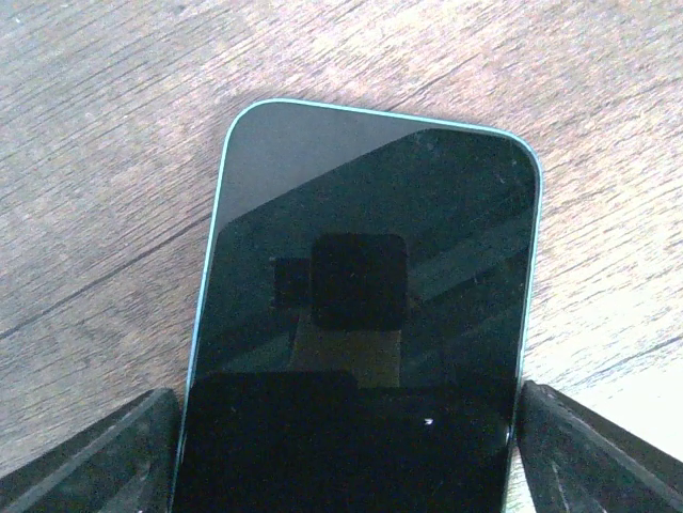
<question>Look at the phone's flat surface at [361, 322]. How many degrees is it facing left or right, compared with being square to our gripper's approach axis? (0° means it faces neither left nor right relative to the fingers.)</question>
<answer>1 deg right</answer>
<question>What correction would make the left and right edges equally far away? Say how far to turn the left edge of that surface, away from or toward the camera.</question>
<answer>turn it 2 deg away from the camera</answer>
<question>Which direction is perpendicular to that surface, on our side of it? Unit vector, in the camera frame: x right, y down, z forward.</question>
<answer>[0.00, -0.08, -1.00]</answer>
